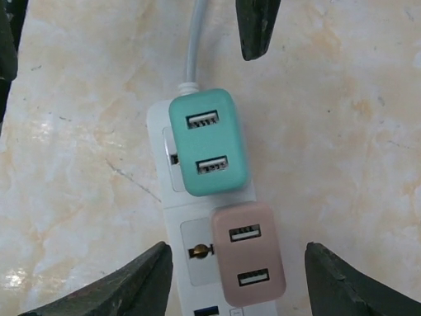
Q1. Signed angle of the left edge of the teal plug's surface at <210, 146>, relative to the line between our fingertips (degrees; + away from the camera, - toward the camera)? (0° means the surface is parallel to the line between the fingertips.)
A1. 1

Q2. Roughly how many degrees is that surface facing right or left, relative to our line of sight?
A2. 6° left

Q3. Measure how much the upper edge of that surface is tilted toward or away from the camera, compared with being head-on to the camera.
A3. 6° away from the camera

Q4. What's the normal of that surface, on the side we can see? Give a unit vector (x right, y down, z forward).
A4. x=-0.11, y=-0.06, z=-0.99

